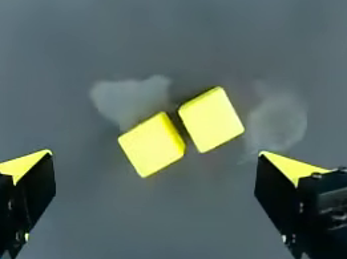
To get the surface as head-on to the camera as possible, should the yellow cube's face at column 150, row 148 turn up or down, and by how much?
Turn it up by 15 degrees.
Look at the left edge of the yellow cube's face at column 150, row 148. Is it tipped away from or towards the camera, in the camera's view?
Away.
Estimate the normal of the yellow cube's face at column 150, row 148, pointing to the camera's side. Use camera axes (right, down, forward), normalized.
x=-0.09, y=0.19, z=-0.98
